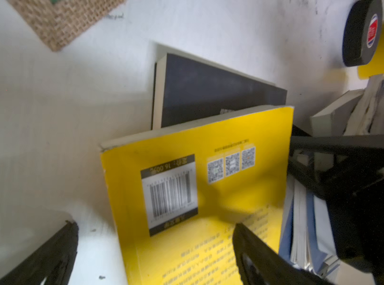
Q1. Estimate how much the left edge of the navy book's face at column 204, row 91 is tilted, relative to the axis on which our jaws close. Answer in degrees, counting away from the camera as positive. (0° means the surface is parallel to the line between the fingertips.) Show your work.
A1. Normal (right, down, forward): x=0.63, y=0.25, z=-0.74
Line between the fingertips: x=0.97, y=0.00, z=0.22
Result: -27

